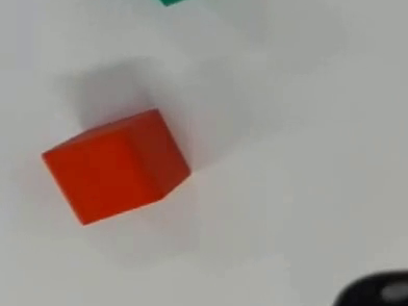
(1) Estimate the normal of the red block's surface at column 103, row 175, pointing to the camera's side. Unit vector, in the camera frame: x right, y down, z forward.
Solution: (-0.30, 0.23, -0.92)
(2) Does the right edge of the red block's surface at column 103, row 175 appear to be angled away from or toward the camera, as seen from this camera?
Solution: toward
